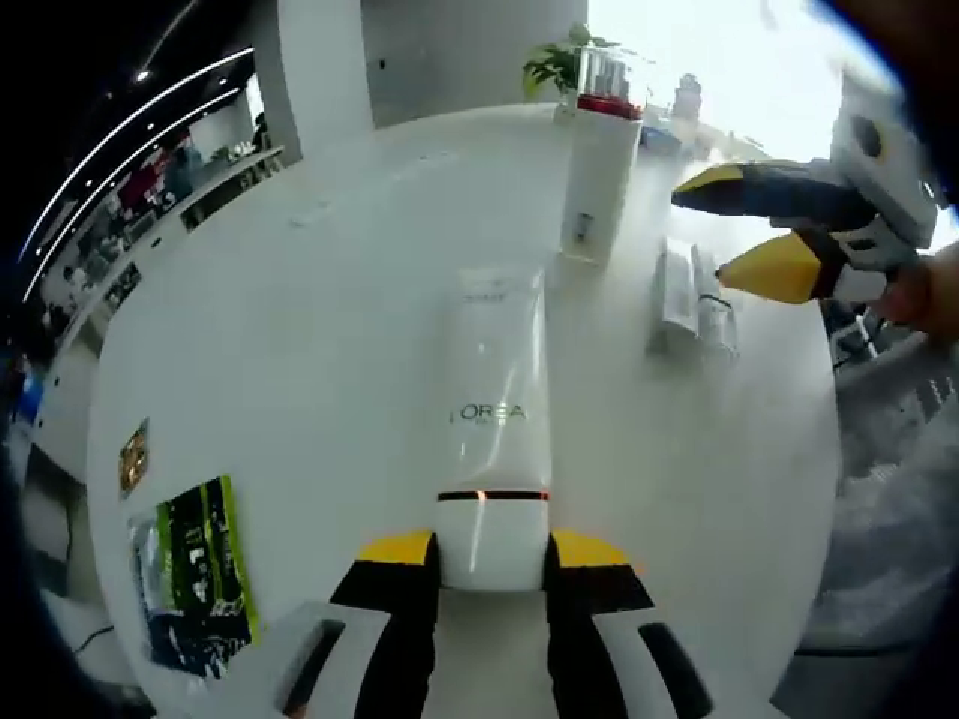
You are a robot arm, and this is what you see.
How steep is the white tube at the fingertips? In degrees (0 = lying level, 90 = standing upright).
1°
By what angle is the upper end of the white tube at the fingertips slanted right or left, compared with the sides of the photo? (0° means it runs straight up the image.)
0°
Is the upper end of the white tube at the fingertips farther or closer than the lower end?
farther
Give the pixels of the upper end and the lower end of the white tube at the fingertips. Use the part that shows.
(497, 268) and (495, 590)
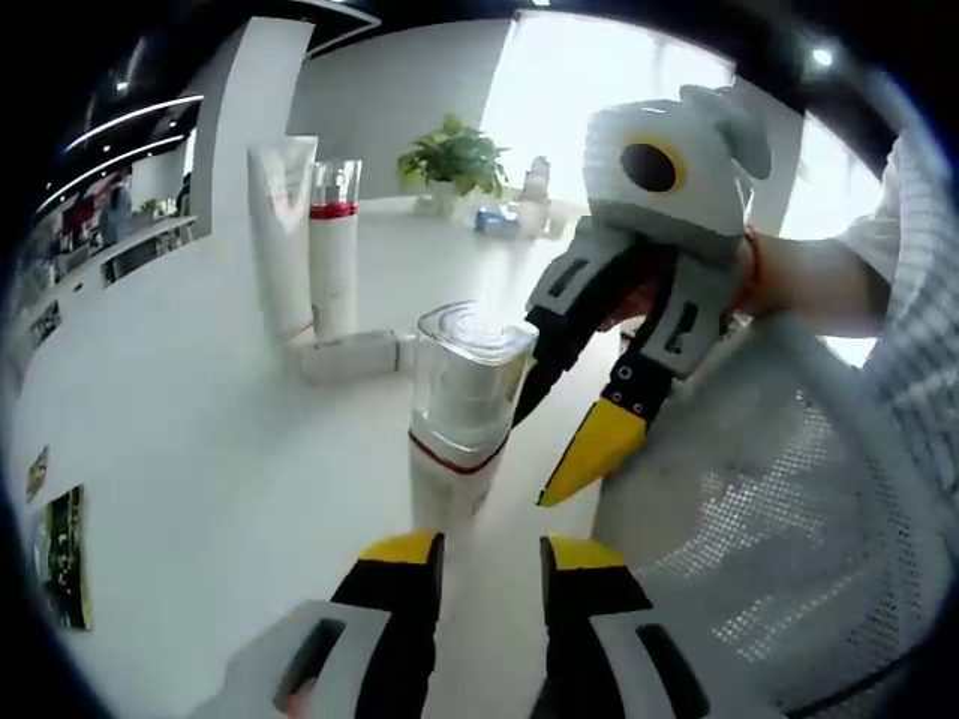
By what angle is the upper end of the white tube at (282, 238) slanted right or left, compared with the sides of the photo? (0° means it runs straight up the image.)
2° left
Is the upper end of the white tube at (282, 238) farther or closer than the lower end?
closer
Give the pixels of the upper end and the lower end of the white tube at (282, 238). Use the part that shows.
(286, 138) and (292, 337)
